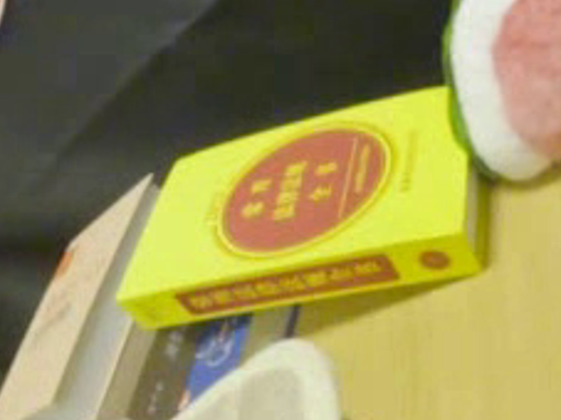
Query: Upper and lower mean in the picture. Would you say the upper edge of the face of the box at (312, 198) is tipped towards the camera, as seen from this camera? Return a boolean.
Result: False
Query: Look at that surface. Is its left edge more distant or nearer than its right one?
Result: More distant
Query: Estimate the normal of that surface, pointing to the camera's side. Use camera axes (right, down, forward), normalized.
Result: (-0.50, -0.65, -0.57)
